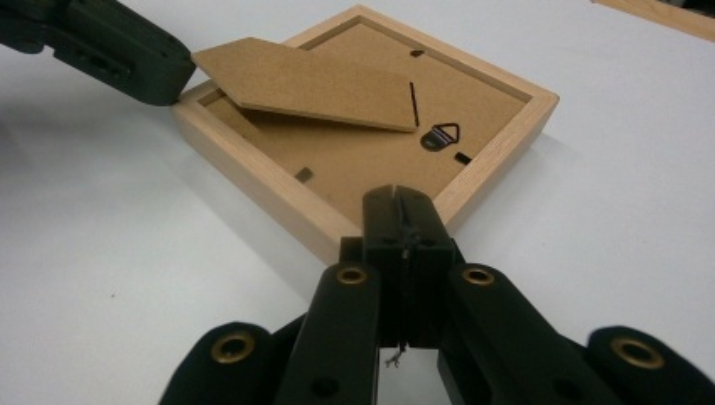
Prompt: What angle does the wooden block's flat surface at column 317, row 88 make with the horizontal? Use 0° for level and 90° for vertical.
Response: 16 degrees

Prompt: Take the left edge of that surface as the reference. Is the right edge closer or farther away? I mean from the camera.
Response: farther away

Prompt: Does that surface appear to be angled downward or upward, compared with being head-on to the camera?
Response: upward

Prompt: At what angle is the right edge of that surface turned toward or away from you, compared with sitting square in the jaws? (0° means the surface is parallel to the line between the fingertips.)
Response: 17 degrees away from me

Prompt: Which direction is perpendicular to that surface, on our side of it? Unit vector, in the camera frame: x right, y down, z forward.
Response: x=0.30, y=-0.54, z=-0.78

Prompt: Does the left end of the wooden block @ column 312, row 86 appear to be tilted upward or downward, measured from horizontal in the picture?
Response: upward

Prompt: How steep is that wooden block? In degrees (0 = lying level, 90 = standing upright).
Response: 16 degrees

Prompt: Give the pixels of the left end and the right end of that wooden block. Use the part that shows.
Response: column 192, row 61 and column 420, row 108

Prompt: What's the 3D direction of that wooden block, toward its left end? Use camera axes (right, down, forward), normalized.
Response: x=-0.95, y=-0.12, z=-0.28

